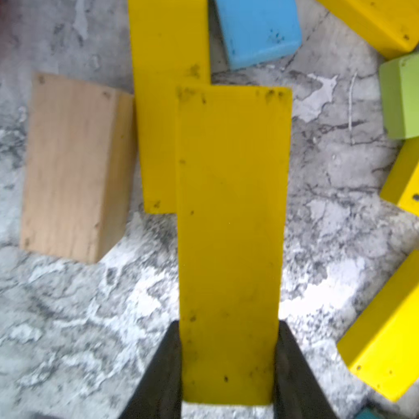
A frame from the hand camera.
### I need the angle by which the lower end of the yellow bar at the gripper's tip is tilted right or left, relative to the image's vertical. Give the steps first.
Ends: lower column 227, row 404; upper column 238, row 86
Result: left by 2°

